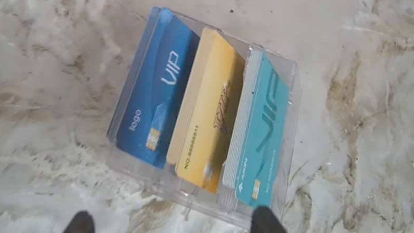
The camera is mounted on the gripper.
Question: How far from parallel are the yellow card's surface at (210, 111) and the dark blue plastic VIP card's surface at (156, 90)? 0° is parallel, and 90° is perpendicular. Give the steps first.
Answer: Normal (right, down, forward): (0.65, -0.02, -0.76)
Other normal: (0.74, 0.04, -0.67)
Result: 8 degrees.

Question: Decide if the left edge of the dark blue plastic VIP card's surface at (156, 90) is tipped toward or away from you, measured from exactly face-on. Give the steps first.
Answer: Normal (right, down, forward): (0.74, 0.04, -0.67)
Result: Toward.

